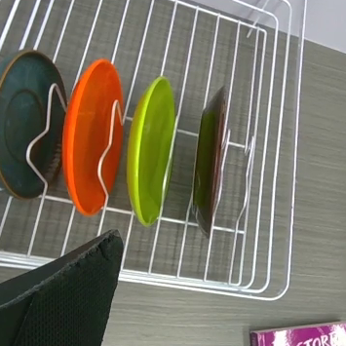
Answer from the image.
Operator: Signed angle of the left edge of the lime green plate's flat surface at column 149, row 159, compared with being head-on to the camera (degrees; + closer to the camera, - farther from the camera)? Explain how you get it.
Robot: Normal (right, down, forward): (0.98, 0.07, -0.18)
Result: 76
